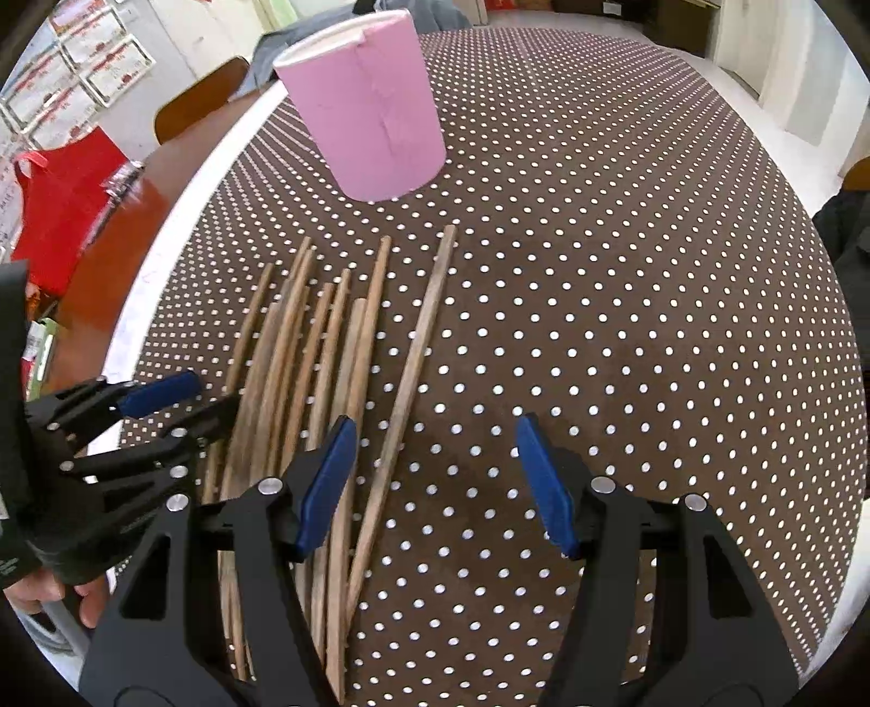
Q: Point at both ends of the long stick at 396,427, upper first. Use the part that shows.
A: 453,225 and 344,625
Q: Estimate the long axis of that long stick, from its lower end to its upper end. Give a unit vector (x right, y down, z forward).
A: x=0.24, y=-0.91, z=0.33
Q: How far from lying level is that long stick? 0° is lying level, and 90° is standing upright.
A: 1 degree.
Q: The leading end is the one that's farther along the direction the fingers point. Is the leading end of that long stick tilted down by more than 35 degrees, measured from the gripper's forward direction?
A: No.
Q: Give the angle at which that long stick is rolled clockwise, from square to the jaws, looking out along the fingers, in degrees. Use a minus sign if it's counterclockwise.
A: 17
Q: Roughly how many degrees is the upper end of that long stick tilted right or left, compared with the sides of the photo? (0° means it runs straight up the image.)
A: 15 degrees right.
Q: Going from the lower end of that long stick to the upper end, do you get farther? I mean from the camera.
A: Yes.
